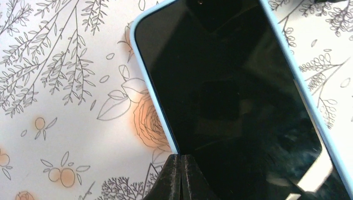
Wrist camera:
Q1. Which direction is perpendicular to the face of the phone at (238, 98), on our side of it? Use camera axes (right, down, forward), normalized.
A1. (-0.18, -0.04, -0.98)

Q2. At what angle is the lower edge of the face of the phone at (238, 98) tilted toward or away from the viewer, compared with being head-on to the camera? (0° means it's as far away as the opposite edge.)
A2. Toward by 3°.

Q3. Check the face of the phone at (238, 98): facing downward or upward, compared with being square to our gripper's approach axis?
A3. Up.

